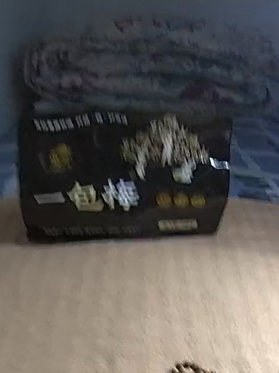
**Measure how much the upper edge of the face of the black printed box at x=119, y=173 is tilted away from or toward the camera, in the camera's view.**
5 degrees toward

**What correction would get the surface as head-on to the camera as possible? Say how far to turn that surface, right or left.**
turn it 7 degrees left

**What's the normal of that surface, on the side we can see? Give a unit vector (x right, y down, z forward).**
[0.17, 0.13, -0.98]

